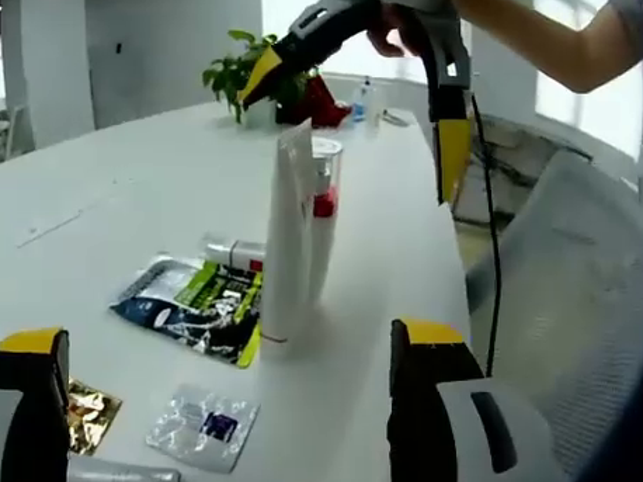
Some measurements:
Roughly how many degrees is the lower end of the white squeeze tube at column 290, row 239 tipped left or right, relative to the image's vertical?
left by 5 degrees
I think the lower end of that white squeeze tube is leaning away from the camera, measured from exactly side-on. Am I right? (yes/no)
yes
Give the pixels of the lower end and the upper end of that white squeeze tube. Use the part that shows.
column 276, row 357 and column 295, row 121
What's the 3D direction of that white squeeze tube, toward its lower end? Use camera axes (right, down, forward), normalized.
[-0.11, 0.83, 0.55]
